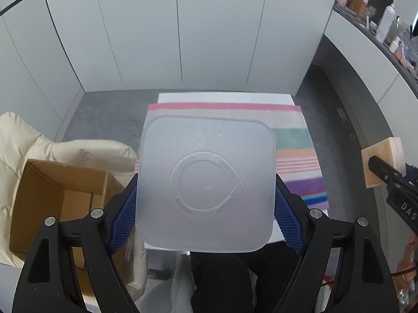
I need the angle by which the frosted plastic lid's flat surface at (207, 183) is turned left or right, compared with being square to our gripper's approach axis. 1° left
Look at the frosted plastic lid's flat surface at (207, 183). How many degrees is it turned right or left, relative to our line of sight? 0°
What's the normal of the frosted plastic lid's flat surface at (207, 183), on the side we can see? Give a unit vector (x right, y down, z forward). [0.01, -0.11, -0.99]
